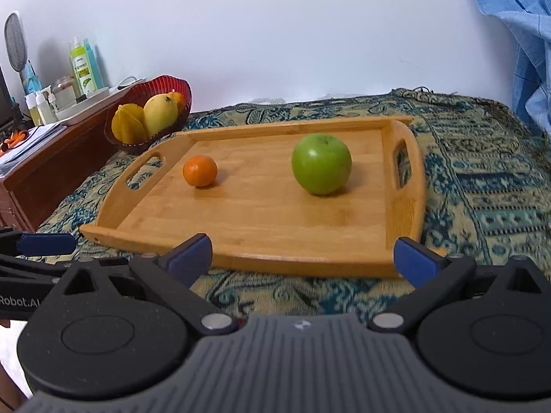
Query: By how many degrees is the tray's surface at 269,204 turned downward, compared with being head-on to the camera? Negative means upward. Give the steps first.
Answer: Normal (right, down, forward): (-0.21, -0.77, -0.61)
Result: -52
